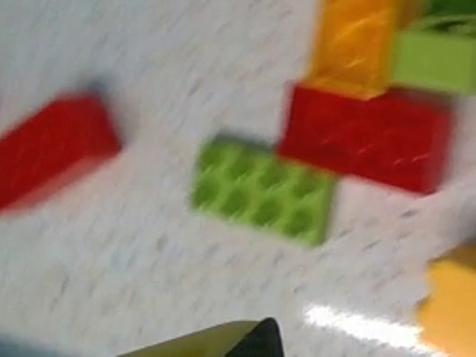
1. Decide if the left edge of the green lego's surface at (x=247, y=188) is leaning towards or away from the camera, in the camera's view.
Away.
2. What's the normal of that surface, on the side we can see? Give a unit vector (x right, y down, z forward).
[-0.59, 0.03, -0.81]
